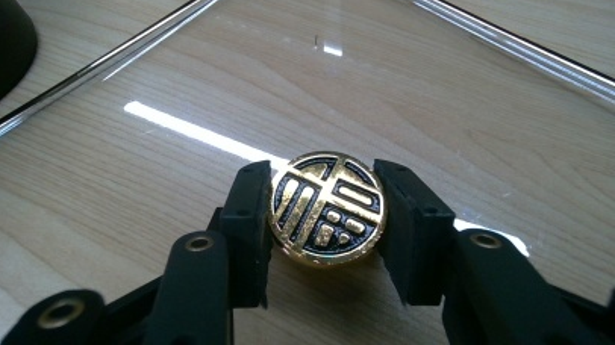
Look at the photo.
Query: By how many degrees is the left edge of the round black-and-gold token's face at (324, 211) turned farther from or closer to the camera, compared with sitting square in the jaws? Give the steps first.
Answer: Normal (right, down, forward): [-0.06, -0.46, -0.89]
Line between the fingertips: [1.00, 0.01, 0.05]
Result: farther by 6 degrees
